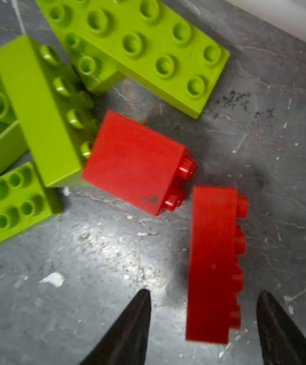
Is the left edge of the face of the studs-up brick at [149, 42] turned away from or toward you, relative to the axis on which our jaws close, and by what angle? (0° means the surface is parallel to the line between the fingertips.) toward by 5°
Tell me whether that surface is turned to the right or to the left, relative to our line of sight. left
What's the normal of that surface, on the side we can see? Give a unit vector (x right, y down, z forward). (-0.15, 0.12, -0.98)
